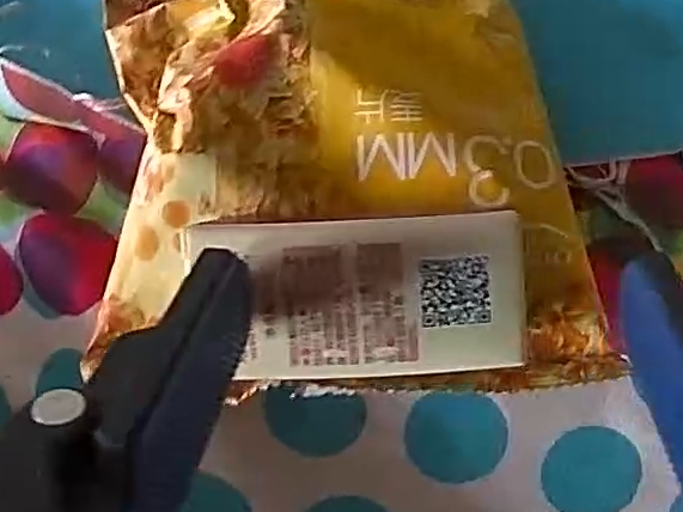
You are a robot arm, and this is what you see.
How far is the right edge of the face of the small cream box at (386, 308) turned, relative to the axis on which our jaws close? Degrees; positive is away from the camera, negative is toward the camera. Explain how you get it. Normal (right, down, forward): [-0.09, 0.04, -1.00]
Line between the fingertips: [0.99, 0.02, -0.11]
Result: 1
